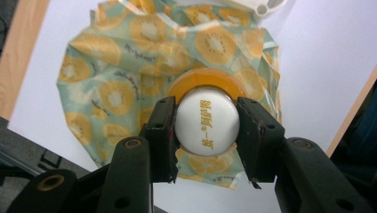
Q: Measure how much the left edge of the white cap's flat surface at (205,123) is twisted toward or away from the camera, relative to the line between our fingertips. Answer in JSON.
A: {"direction": "away", "degrees": 5}
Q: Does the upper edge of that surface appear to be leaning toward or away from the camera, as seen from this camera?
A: toward
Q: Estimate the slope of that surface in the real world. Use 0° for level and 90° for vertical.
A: 7 deg
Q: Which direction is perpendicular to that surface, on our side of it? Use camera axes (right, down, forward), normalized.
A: (-0.09, 0.18, -0.98)
